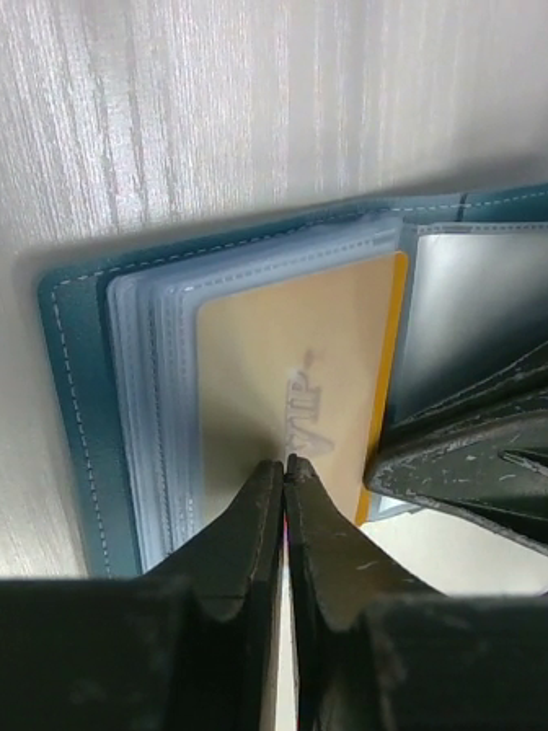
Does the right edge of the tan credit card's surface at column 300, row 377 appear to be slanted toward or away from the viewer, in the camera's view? Away from the viewer
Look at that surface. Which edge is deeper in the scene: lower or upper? The lower edge
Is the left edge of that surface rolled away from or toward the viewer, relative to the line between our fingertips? Toward the viewer
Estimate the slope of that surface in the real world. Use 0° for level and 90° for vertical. 2 degrees
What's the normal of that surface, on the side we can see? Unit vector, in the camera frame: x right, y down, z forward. [0.50, 0.42, -0.75]
